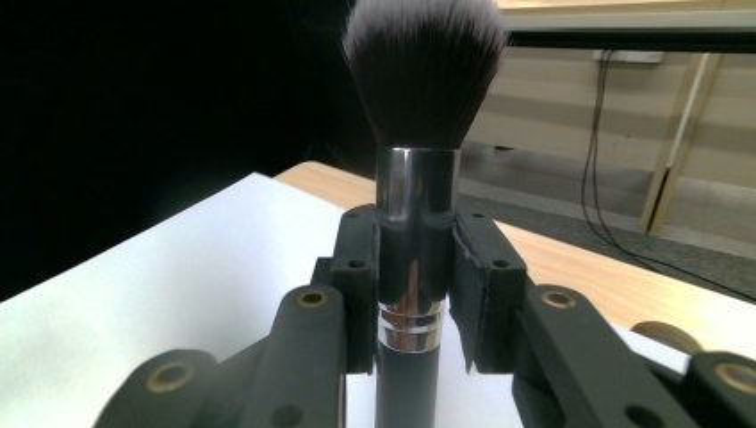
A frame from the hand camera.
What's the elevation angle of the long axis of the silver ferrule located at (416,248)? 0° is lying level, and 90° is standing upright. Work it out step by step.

Ends: lower (409,352); upper (423,148)
Axis, upper to lower (right, down, forward): x=-0.04, y=0.96, z=0.29
Up: x=-0.12, y=-0.82, z=-0.56
Result: 70 deg

